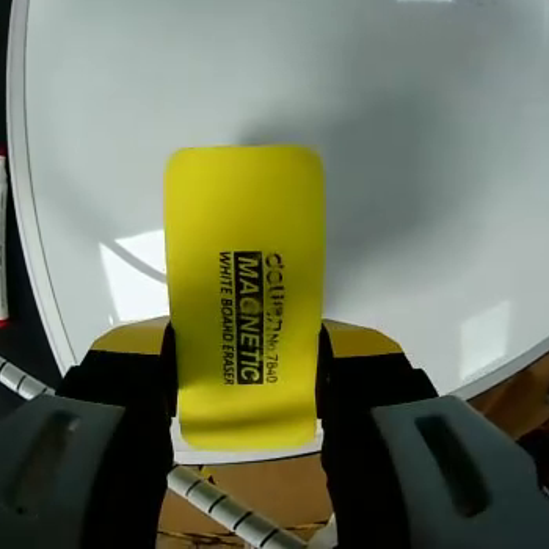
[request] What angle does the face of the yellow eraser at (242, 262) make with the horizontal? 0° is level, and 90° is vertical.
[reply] 8 deg
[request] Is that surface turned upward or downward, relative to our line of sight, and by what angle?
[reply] 6 deg down
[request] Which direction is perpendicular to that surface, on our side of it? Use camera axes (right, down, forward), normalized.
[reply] [0.08, 0.15, -0.99]
